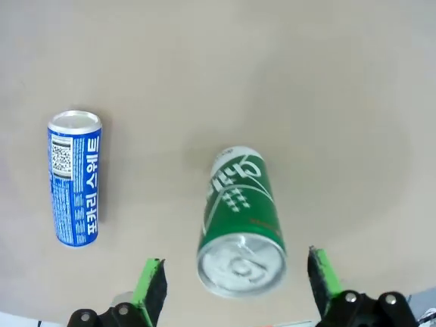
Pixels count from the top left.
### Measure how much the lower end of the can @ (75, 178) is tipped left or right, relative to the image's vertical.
0°

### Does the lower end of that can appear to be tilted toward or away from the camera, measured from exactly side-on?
away from the camera

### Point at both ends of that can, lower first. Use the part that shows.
(78, 246) and (78, 110)

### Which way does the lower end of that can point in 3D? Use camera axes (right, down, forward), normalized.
x=-0.26, y=0.88, z=0.39

